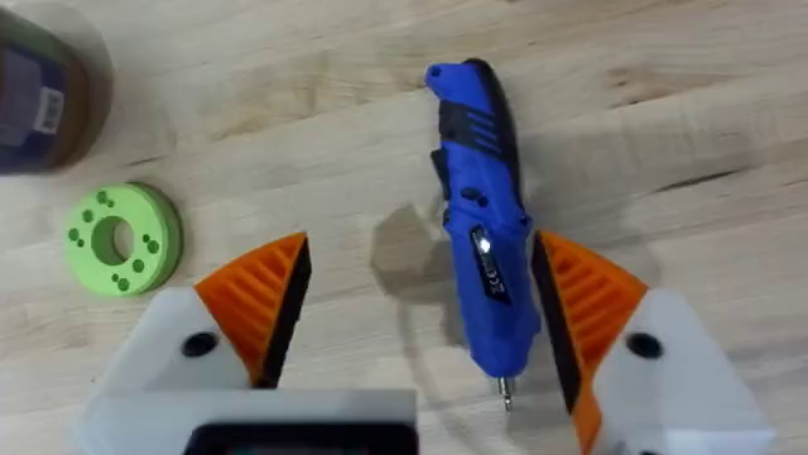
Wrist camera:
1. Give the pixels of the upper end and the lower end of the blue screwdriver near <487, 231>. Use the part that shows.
<467, 58> and <508, 410>
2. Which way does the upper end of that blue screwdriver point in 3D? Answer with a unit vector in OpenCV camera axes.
(-0.10, -0.99, 0.06)
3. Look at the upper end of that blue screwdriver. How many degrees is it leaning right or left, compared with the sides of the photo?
left by 7°
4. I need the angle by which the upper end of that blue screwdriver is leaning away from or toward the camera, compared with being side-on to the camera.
away by 2°
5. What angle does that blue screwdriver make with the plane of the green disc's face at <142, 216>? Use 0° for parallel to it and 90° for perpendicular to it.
3°
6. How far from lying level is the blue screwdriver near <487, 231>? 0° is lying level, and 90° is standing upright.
3°
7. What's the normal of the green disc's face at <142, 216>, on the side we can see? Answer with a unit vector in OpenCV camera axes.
(-0.17, 0.02, -0.98)
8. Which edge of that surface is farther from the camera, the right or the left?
left
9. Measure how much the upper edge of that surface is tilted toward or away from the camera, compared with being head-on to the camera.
0°
